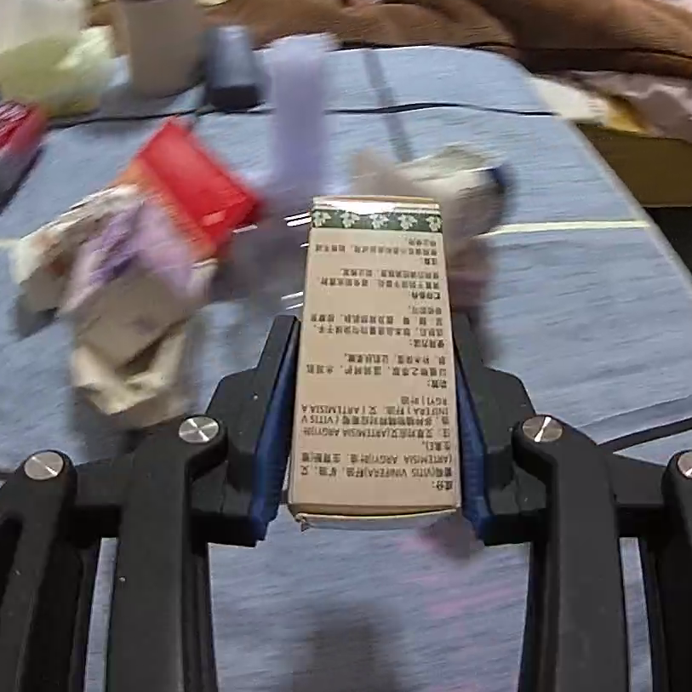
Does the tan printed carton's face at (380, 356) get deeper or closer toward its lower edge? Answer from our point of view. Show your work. Normal (right, down, forward): x=0.06, y=-0.45, z=-0.89
Result: closer
